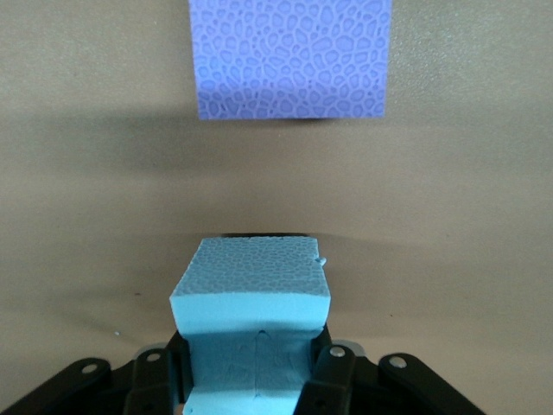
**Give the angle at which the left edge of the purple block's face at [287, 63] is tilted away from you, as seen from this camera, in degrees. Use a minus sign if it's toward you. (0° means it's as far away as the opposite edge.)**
2

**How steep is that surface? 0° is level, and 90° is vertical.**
2 deg

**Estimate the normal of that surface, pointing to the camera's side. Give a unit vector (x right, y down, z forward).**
[-0.06, 0.36, -0.93]

